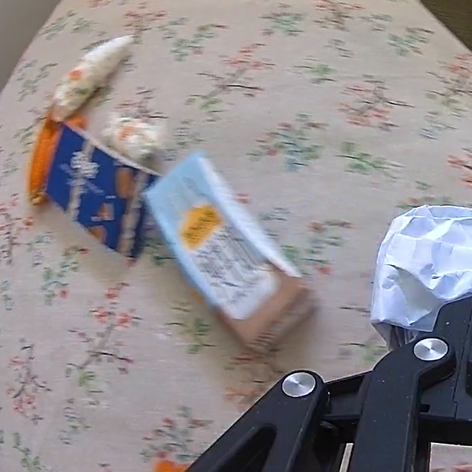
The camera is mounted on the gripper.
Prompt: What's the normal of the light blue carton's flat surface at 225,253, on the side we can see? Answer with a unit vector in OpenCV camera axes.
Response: (-0.33, -0.37, -0.87)

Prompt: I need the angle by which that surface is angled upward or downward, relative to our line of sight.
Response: up by 21°

